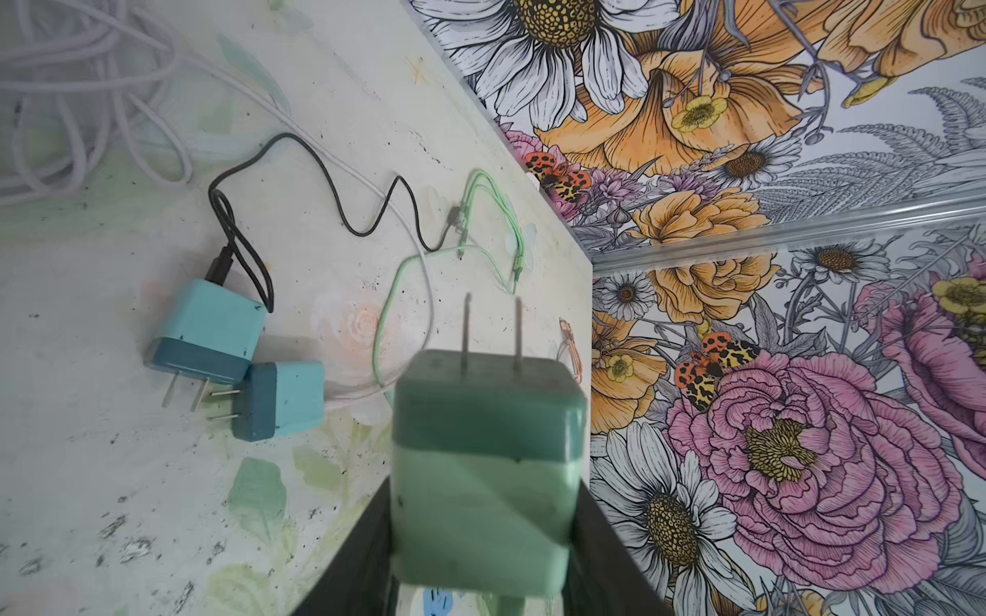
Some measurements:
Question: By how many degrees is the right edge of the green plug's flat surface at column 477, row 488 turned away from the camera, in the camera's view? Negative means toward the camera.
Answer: 1

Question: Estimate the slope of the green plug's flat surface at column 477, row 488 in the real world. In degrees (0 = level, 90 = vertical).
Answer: 55 degrees

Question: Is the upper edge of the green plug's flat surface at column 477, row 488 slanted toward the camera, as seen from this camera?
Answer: yes

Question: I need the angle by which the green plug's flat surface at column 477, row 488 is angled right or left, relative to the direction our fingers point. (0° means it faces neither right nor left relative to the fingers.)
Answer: right by 1 degree

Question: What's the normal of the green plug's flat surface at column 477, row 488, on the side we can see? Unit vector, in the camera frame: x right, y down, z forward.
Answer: x=0.06, y=0.14, z=-0.99

